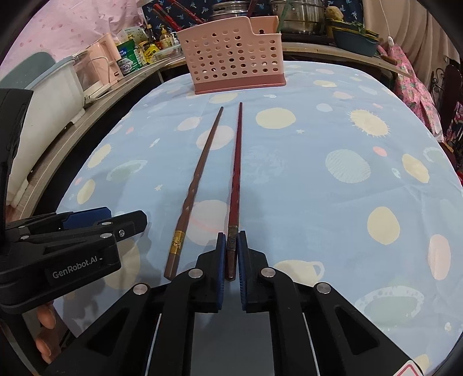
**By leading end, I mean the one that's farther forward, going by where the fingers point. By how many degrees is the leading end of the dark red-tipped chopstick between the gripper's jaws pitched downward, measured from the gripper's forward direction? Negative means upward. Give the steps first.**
Ends: upper <241, 102>; lower <229, 280>
Axis, lower to upper (right, down, forward): [0.07, -0.78, 0.62]
Fingers: [0.00, -0.22, 0.98]
Result: -39

